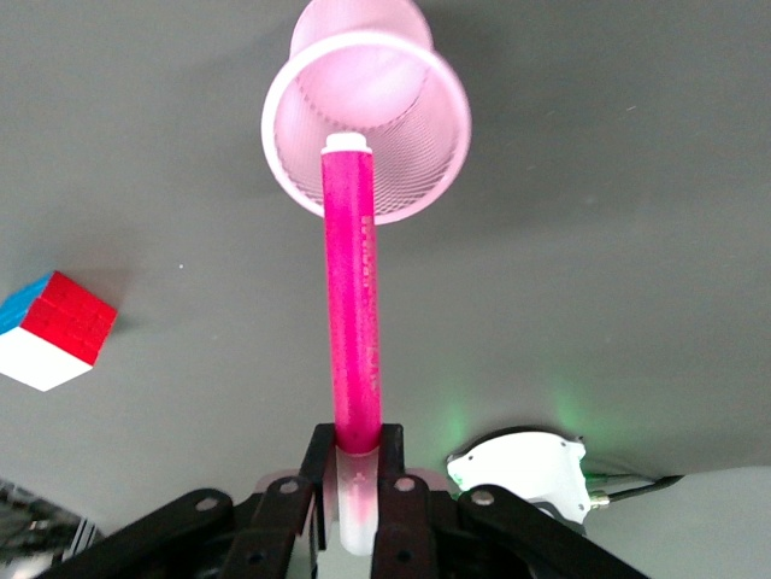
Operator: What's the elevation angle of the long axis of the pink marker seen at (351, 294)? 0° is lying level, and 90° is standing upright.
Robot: 32°.
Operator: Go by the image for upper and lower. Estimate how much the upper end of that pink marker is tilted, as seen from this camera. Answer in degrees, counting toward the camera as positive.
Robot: 15
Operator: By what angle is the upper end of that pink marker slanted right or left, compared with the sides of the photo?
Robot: Left by 2°.
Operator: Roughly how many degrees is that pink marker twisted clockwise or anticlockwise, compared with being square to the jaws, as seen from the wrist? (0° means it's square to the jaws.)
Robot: 0°.
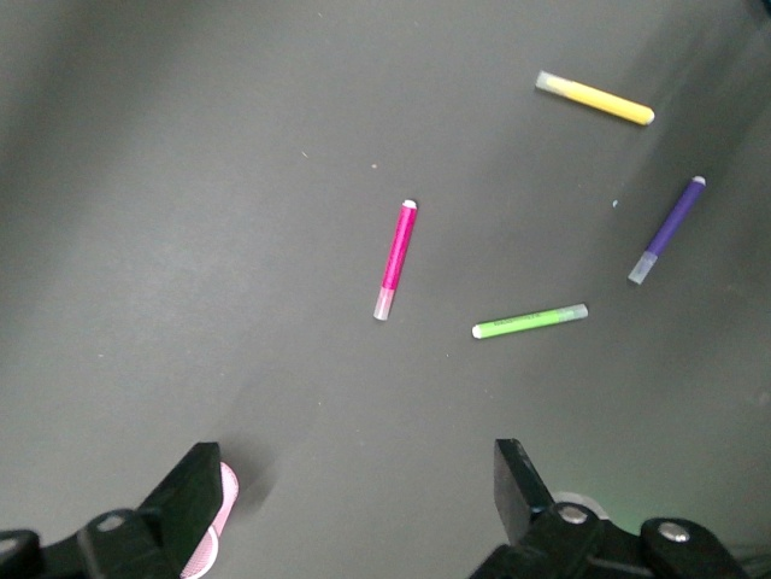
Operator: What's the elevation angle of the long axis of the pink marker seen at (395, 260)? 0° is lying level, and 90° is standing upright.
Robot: 1°.
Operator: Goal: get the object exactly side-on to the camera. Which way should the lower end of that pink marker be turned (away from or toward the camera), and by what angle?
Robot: Turn it toward the camera by 6°.
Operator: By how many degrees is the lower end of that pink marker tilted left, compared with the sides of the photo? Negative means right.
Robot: 15
